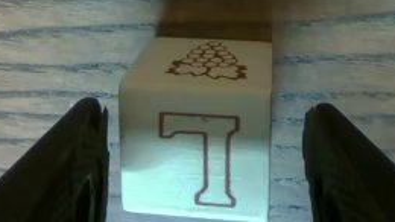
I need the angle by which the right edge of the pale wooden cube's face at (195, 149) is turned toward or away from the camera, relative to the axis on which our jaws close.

toward the camera by 5°

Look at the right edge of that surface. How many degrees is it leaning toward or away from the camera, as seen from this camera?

toward the camera by 9°

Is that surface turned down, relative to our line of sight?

yes

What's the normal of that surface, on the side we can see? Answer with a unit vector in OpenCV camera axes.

x=-0.13, y=0.42, z=-0.90

